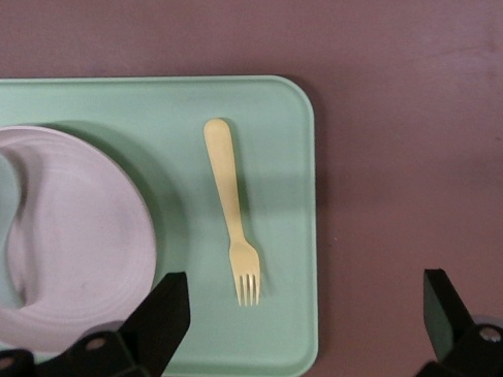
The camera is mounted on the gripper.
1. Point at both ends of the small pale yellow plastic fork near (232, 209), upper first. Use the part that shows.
(213, 118) and (252, 305)
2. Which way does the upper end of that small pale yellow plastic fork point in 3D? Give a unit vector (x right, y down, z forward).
(-0.20, -0.95, -0.25)
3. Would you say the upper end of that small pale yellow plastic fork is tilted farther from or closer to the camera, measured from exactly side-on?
closer to the camera
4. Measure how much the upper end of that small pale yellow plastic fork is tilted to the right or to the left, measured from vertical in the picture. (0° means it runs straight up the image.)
to the left by 12°
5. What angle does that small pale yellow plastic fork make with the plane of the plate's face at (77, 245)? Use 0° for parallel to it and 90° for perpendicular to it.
1°
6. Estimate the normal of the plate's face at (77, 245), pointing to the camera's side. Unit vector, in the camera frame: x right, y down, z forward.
(-0.21, 0.30, -0.93)
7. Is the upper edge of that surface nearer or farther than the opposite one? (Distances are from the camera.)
nearer
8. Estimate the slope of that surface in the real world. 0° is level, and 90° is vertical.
2°
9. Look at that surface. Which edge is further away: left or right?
the left edge
